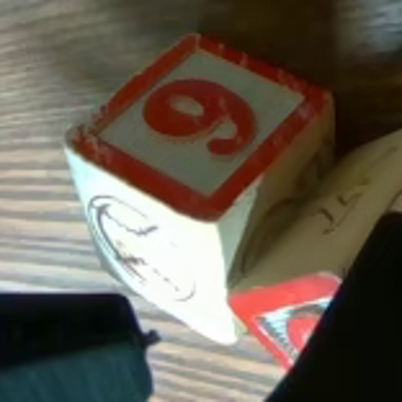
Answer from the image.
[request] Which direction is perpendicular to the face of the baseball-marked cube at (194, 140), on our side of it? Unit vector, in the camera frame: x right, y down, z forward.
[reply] (-0.15, -0.59, -0.79)
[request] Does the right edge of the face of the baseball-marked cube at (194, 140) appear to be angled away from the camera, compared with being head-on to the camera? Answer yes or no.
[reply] No
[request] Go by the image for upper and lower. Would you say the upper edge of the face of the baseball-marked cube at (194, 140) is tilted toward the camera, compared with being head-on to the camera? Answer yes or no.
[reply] No
